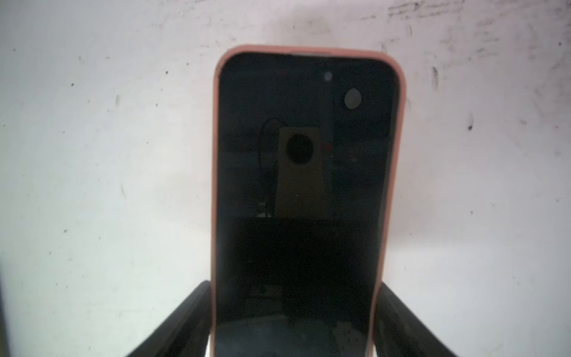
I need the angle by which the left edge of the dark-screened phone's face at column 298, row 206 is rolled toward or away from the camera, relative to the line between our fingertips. 2 degrees away from the camera
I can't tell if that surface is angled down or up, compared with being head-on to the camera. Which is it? Down
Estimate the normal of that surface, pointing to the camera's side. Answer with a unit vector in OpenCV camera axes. (-0.05, 0.11, -0.99)
